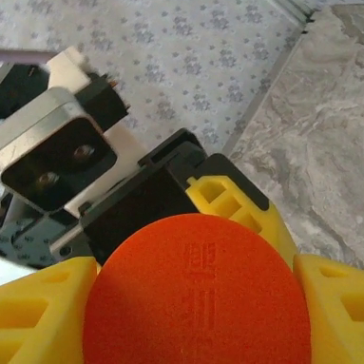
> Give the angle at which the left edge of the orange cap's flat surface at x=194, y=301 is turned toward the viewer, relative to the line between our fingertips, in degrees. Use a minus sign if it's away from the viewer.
-1
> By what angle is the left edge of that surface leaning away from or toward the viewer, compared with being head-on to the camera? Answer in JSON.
{"direction": "away", "degrees": 1}
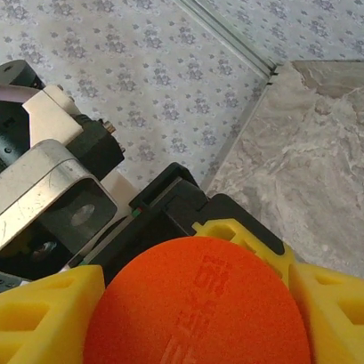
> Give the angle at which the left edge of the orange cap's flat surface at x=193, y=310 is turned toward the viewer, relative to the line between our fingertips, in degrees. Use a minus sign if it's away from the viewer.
-2
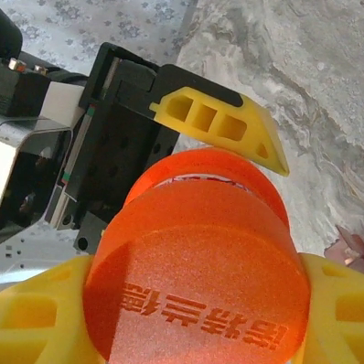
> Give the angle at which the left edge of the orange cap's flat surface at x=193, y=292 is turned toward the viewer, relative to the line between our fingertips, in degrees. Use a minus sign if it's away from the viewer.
-1
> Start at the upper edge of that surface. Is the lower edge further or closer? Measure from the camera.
Further.
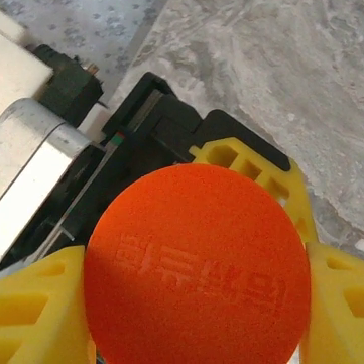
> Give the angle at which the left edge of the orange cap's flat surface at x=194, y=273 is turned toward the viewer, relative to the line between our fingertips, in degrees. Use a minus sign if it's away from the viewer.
-4
